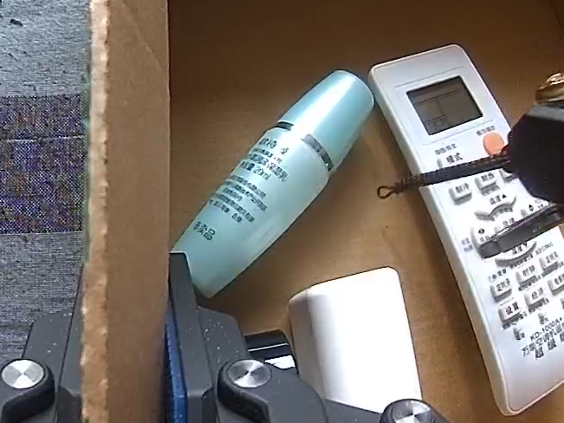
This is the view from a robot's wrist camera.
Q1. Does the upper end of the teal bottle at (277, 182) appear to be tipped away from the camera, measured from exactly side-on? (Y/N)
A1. Y

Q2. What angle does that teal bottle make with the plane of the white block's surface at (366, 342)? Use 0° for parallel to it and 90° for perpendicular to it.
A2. 6 deg

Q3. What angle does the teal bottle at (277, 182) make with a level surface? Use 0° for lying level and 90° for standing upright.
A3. 4 deg

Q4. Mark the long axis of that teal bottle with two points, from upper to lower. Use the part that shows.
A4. (362, 78) and (188, 281)

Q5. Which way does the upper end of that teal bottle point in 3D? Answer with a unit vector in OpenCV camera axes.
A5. [0.63, -0.73, 0.26]

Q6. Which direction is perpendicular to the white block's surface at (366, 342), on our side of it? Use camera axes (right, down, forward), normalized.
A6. [0.19, -0.31, -0.93]

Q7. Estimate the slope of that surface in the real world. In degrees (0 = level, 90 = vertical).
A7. 4 deg

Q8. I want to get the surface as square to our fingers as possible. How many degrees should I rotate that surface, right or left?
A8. turn it 7 deg right

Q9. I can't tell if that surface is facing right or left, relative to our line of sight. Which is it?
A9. right

